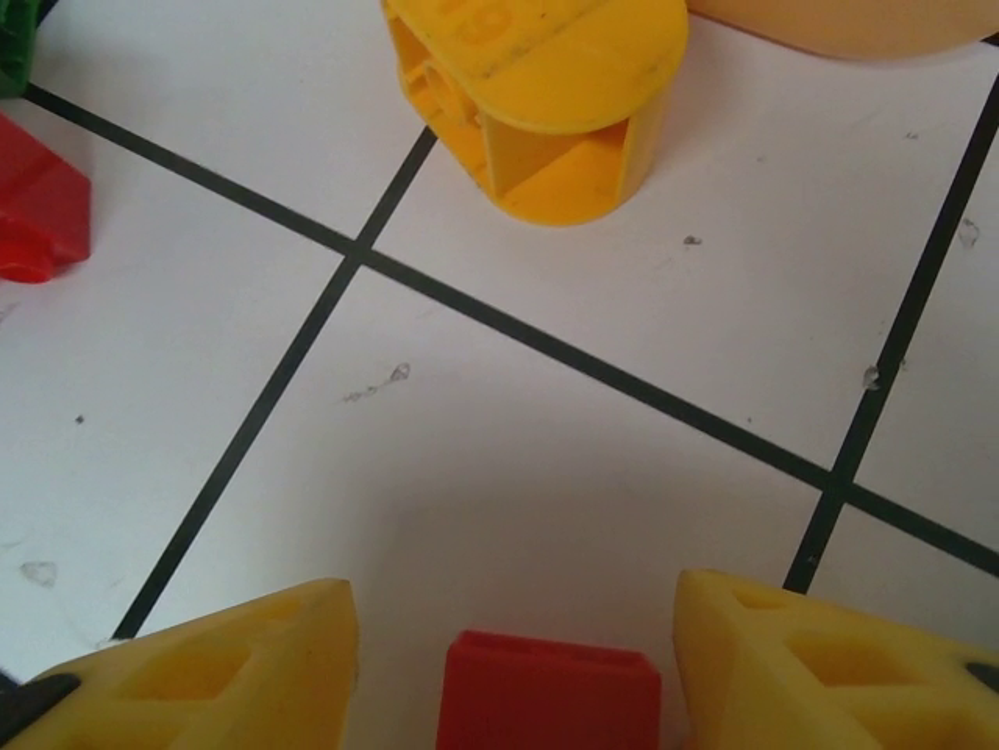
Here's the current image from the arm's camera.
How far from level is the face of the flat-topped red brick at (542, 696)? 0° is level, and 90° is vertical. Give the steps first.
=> Normal (right, down, forward): [-0.09, -0.22, -0.97]
Up: [-0.07, -0.24, -0.97]
Result: 2°
